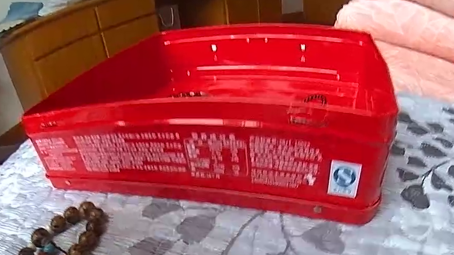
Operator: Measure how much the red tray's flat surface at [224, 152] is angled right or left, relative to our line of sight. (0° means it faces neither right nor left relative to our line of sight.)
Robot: left by 22°
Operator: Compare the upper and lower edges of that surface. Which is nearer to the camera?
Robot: upper
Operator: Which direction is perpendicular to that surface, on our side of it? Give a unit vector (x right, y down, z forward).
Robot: (-0.31, 0.46, -0.83)
